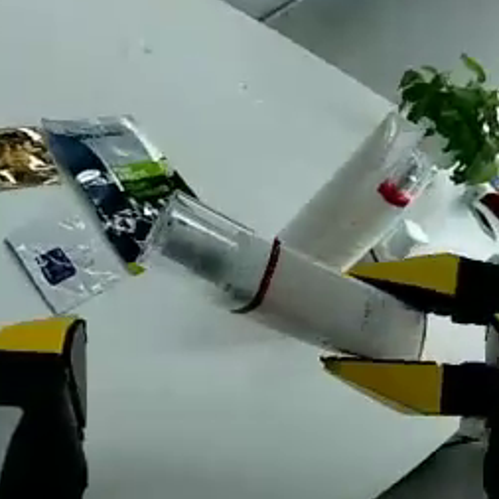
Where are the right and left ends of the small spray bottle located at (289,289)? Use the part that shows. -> (423,349) and (159,217)
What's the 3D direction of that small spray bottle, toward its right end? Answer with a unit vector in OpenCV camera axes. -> (0.83, 0.46, 0.32)
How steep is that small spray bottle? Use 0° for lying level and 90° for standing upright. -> 0 degrees
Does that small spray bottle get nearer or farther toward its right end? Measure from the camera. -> Farther
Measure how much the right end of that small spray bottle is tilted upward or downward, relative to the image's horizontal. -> Downward by 27 degrees
